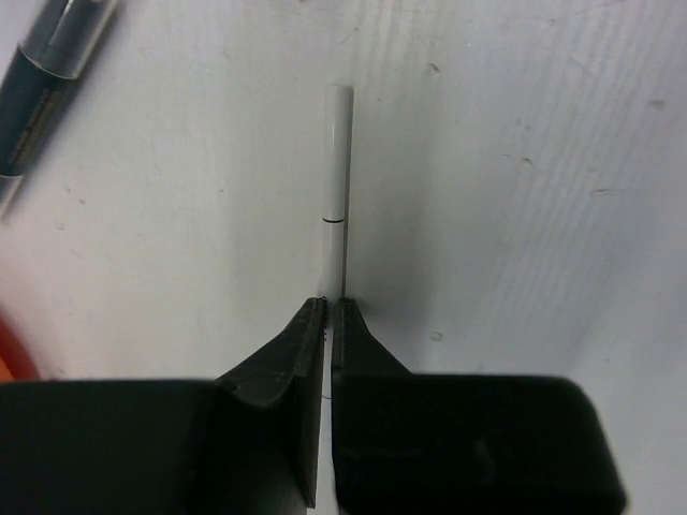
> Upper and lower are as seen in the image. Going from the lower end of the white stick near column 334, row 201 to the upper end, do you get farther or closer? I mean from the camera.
closer
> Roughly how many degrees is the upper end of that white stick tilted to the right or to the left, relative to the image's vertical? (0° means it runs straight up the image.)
2 degrees right
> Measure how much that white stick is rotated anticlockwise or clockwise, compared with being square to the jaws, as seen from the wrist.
4 degrees clockwise
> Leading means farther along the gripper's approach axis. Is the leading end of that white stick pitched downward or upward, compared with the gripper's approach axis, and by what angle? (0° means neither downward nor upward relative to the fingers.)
66 degrees up
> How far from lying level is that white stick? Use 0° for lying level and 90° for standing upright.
0 degrees
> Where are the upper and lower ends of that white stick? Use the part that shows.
column 339, row 85 and column 330, row 310
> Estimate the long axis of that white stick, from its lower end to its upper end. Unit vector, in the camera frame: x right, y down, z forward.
x=0.04, y=-0.90, z=-0.44
